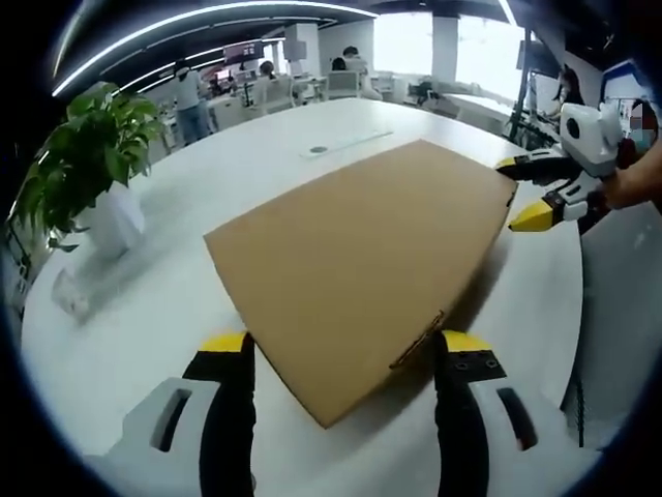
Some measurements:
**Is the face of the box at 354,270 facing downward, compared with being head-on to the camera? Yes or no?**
no

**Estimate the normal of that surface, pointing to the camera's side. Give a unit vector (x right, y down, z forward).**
(-0.06, -0.67, -0.74)

